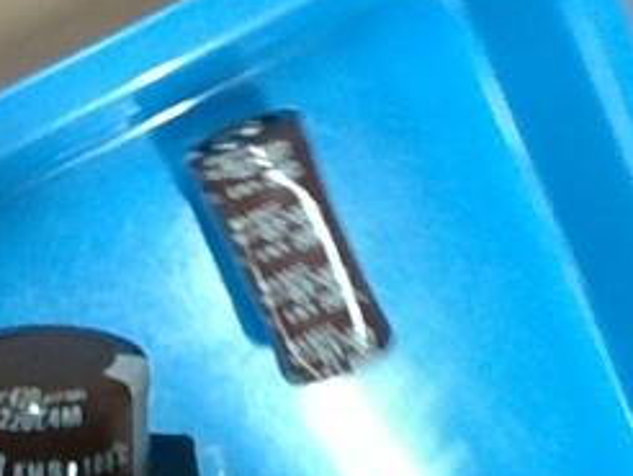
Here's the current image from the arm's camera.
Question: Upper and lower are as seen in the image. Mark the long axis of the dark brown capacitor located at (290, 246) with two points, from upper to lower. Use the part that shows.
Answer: (234, 127) and (348, 371)

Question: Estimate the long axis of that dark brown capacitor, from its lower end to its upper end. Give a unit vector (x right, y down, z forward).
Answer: (-0.39, -0.87, -0.31)

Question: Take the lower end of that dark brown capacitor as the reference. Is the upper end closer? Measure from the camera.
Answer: yes

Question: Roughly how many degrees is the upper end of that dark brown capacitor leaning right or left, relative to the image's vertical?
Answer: 25 degrees left

